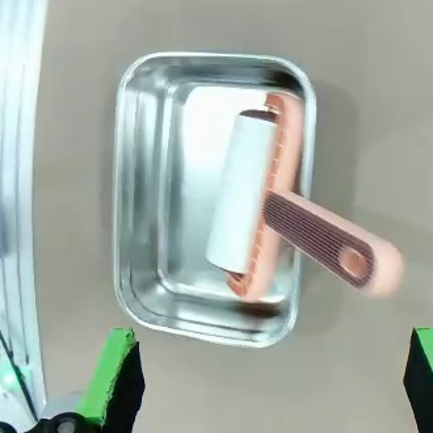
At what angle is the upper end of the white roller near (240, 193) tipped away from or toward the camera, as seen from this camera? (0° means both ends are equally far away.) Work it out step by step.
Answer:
Ends: upper (258, 117); lower (224, 270)
Axis, lower to upper (right, down, forward): (0.19, -0.95, -0.26)
Result: 12 degrees toward the camera
